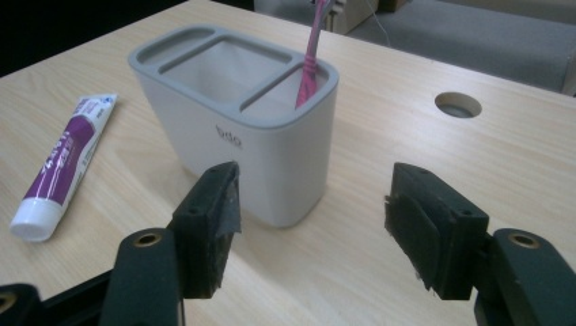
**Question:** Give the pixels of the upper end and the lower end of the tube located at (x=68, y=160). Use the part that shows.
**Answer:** (x=105, y=89) and (x=25, y=240)

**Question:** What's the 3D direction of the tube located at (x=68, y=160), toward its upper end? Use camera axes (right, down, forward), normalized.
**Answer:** [-0.15, -0.70, 0.70]

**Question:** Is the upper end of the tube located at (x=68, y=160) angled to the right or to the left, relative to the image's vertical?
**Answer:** to the right

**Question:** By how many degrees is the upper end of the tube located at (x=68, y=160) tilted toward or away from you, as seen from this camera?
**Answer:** 43 degrees away from me

